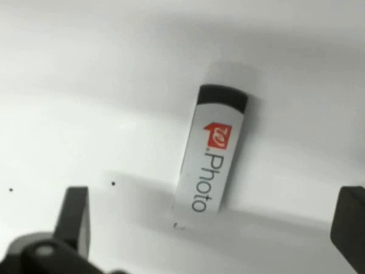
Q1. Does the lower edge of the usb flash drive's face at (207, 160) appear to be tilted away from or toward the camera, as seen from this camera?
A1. Away

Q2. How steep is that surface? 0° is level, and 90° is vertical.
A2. 5 deg

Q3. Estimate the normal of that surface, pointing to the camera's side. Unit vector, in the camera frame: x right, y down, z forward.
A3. [-0.12, 0.33, -0.93]

